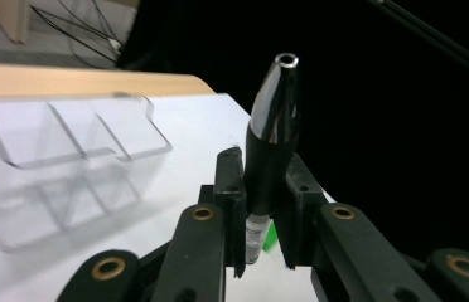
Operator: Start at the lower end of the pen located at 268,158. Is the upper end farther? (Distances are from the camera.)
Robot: Nope.
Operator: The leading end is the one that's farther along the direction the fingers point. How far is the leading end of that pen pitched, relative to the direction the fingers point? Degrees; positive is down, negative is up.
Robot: 67
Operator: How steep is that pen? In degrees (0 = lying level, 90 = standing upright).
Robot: 62 degrees.
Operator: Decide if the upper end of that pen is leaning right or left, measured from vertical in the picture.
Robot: Right.
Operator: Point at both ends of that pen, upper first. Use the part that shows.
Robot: 286,52 and 250,264
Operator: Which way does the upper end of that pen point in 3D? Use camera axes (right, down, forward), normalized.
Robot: (0.04, -0.74, -0.67)
